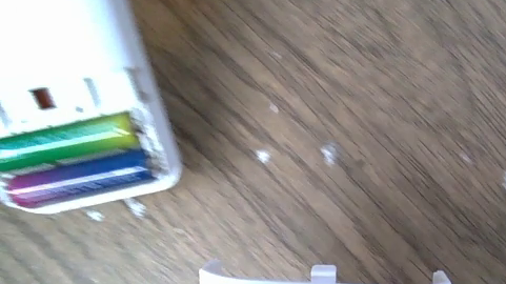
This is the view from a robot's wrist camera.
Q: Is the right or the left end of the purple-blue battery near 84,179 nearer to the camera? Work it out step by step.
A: Ends: right 148,163; left 9,196
Axis, left to right (right, down, forward): (0.96, -0.24, -0.12)
Result: the right end
